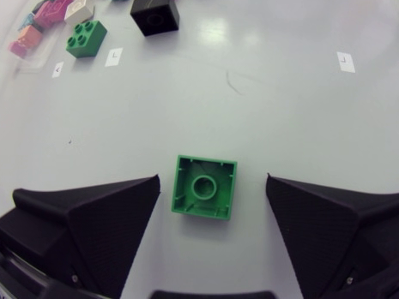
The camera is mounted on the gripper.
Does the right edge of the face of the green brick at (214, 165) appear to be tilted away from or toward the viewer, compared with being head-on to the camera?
toward
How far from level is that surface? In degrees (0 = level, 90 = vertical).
6 degrees
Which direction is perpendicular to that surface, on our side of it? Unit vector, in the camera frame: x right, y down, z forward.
(-0.26, -0.13, -0.96)
